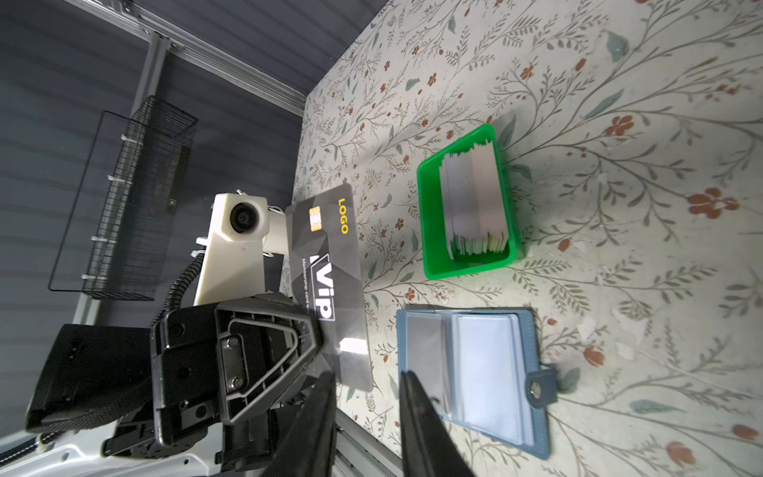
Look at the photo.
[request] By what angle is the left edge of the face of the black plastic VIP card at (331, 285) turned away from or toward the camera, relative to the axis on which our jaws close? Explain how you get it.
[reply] Normal (right, down, forward): [-0.62, 0.02, -0.78]
Line between the fingertips: [1.00, 0.00, 0.06]
Result: Away from the camera by 42 degrees
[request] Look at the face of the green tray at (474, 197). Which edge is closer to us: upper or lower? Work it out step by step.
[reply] Normal (right, down, forward): [-0.76, -0.17, -0.63]
Result: The lower edge
